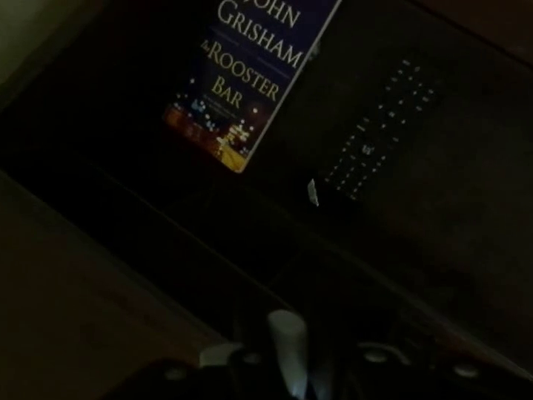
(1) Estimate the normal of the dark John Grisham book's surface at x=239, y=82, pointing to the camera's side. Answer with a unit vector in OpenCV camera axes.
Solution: [-0.31, 0.25, -0.92]
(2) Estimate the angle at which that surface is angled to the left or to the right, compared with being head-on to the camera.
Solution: Left by 21°.
